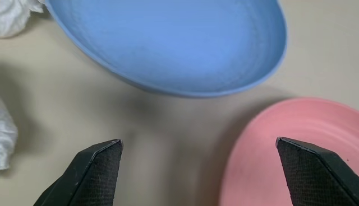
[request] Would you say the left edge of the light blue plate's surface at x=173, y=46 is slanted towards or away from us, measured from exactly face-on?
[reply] Towards us.
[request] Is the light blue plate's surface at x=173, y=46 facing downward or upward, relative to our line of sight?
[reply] Upward.
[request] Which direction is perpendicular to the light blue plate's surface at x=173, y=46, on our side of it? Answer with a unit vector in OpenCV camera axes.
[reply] x=0.32, y=-0.50, z=-0.80
